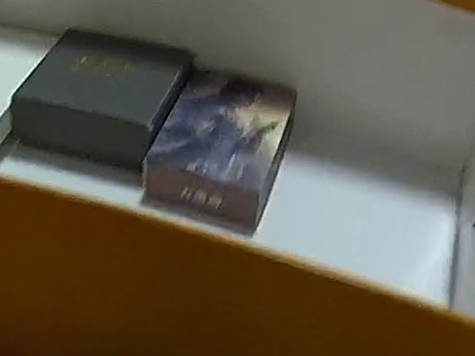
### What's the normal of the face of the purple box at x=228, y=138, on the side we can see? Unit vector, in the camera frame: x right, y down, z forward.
[0.12, -0.73, -0.67]

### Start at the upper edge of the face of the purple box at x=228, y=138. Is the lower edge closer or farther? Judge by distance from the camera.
Closer

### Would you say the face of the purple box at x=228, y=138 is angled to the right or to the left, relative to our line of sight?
Right

